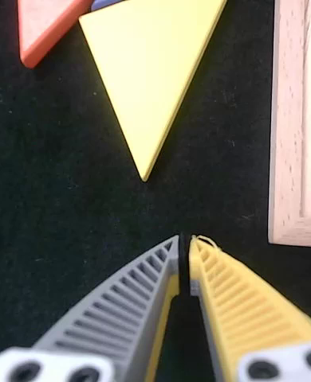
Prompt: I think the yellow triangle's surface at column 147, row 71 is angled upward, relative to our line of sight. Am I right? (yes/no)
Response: yes

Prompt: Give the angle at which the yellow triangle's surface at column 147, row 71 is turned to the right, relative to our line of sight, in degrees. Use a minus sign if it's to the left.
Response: -7

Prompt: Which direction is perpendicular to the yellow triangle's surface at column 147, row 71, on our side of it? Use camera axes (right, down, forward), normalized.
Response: (-0.11, -0.12, -0.99)

